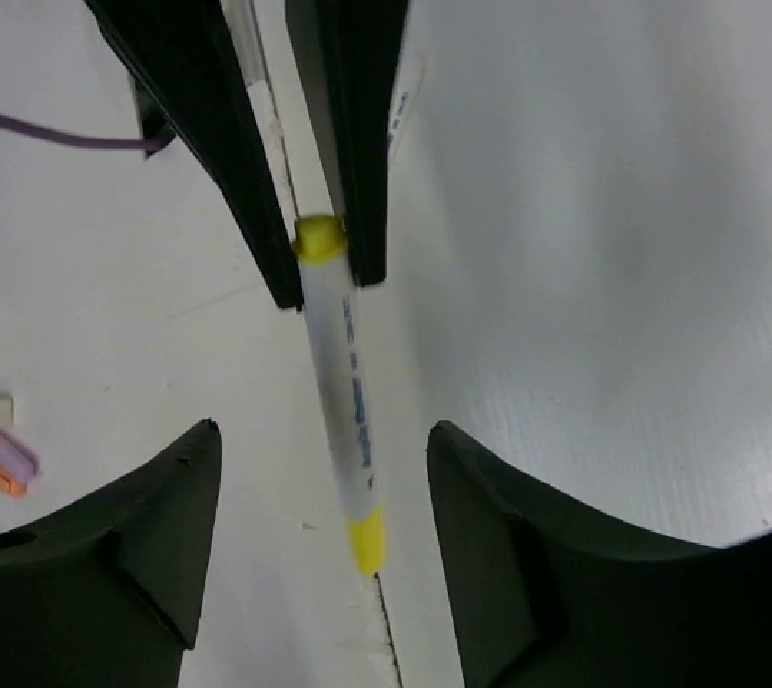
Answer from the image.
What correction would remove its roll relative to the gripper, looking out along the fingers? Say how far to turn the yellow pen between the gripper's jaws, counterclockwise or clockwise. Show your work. Ends: upper (315,215); lower (374,575)
Axis, lower to upper (right, down, forward): [-0.09, -0.84, -0.54]
Fingers: [-0.07, -0.75, 0.66]
Result: Turn it clockwise by 8 degrees
